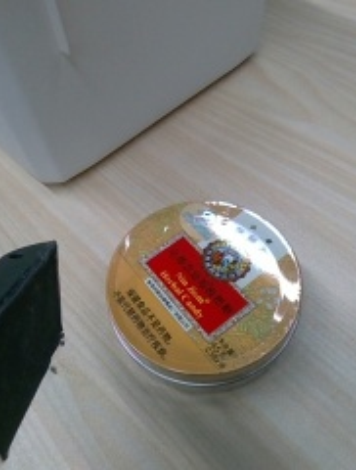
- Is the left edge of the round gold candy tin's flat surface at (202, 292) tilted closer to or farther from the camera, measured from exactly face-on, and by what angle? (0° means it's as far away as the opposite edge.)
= 0°.
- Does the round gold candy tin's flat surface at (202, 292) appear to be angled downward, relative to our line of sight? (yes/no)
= No.
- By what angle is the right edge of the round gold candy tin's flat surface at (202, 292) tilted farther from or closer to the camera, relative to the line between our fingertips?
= 5° closer.
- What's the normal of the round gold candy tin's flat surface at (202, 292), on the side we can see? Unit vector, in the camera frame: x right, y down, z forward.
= (-0.06, -0.54, -0.84)
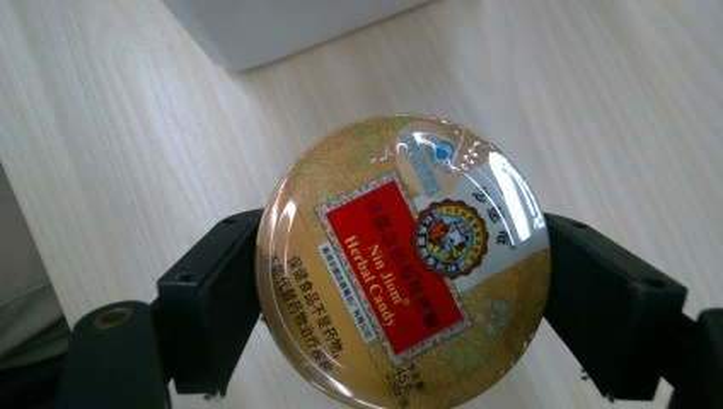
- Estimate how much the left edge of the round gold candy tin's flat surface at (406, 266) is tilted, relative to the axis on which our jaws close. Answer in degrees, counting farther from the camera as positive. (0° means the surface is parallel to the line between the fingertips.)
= -1
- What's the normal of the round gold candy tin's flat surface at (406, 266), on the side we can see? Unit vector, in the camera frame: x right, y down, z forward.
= (0.03, -0.04, -1.00)
